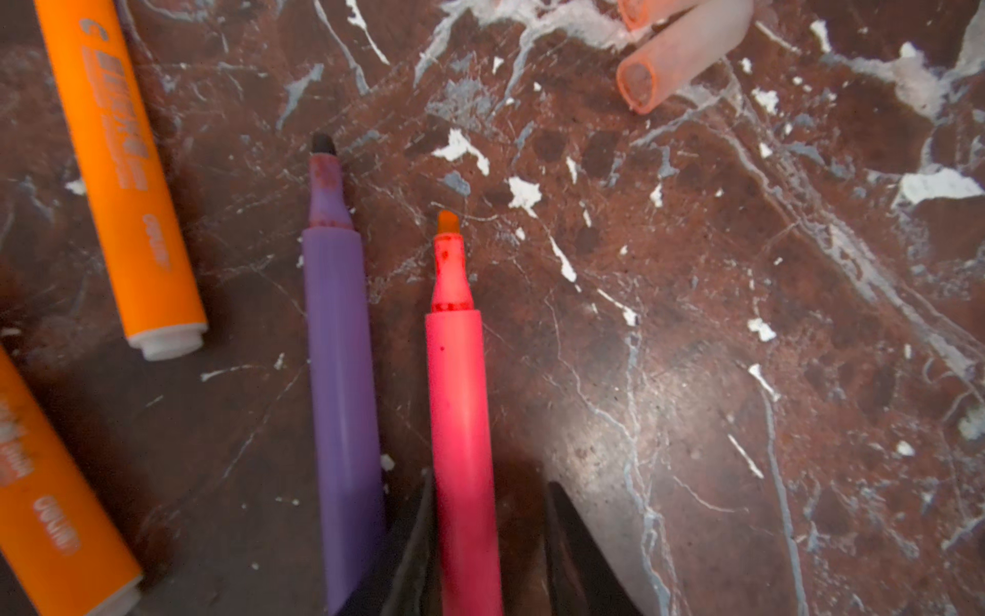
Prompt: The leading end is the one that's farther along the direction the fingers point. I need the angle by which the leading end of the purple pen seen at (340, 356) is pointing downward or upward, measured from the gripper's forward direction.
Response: Upward by 60°.

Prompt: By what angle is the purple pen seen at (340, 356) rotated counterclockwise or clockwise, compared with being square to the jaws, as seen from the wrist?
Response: Counterclockwise by 6°.

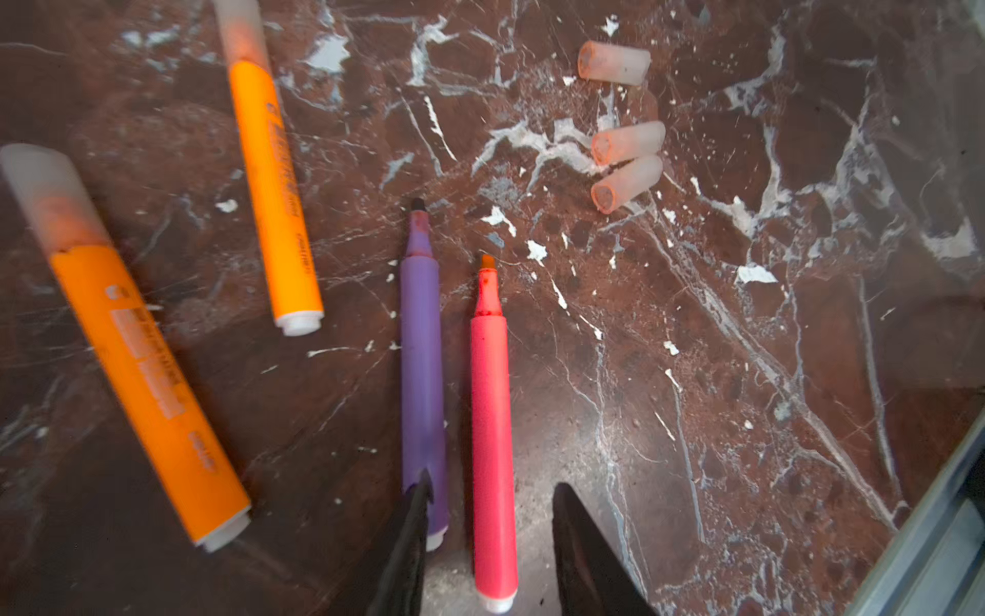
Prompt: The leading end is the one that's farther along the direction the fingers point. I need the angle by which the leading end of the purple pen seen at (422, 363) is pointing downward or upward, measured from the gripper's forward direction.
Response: Upward by 53°.

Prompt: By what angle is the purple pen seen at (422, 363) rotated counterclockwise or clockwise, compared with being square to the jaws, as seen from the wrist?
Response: Counterclockwise by 4°.

